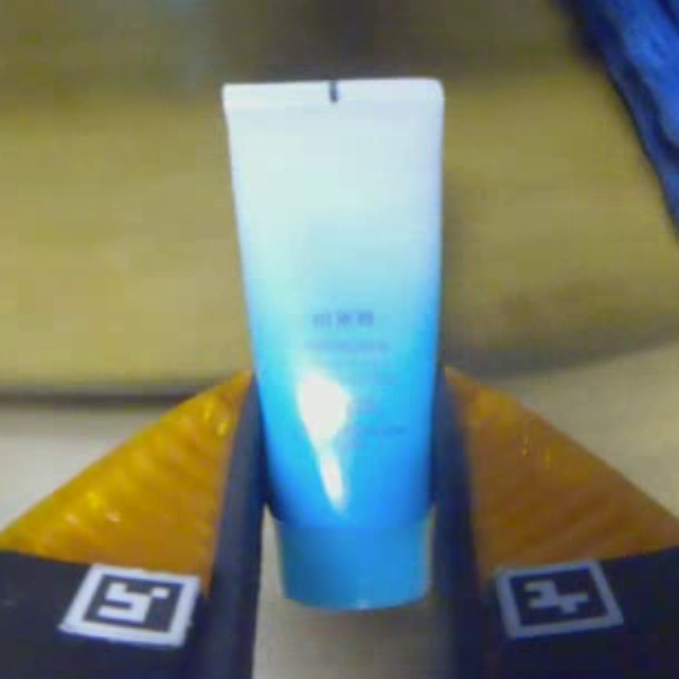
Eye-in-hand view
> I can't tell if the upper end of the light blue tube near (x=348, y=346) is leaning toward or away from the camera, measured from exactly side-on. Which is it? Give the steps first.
Ends: upper (x=347, y=79); lower (x=350, y=609)
Axis, lower to upper (right, down, forward): [-0.01, -0.94, -0.33]
Result: toward
